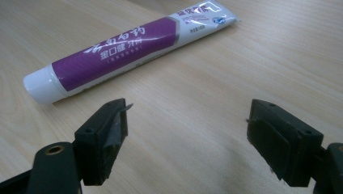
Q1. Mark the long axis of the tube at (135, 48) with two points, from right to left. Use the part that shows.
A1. (233, 6) and (28, 93)

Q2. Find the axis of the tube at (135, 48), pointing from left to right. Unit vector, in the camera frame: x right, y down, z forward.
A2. (0.85, -0.46, 0.26)

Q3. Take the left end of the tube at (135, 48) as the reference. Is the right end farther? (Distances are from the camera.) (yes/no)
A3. yes

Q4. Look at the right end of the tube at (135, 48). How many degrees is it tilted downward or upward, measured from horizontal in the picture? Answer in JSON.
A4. {"direction": "up", "degrees": 23}

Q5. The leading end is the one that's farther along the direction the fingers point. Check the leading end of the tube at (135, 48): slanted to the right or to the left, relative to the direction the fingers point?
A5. right

